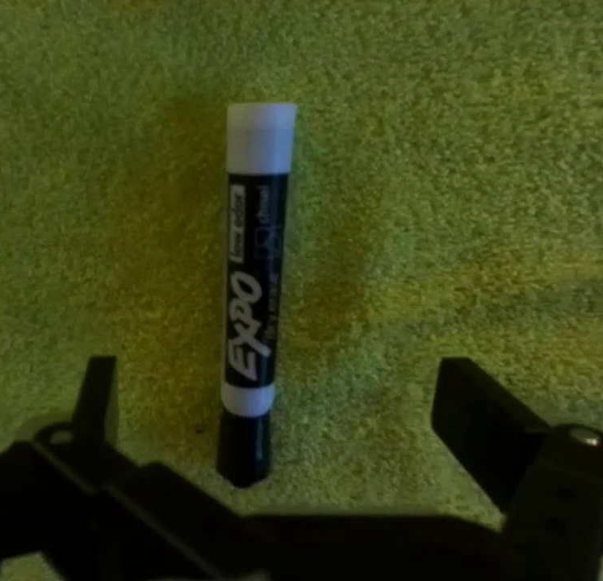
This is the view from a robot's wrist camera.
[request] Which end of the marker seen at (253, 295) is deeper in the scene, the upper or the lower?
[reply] lower
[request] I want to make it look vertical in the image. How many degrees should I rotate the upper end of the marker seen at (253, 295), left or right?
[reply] turn it 3° left
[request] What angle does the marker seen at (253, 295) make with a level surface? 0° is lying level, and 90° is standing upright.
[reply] 1°
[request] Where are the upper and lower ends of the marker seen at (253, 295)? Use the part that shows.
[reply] (265, 102) and (241, 487)
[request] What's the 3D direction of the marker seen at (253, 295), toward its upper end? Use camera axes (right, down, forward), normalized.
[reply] (0.08, -0.94, -0.32)
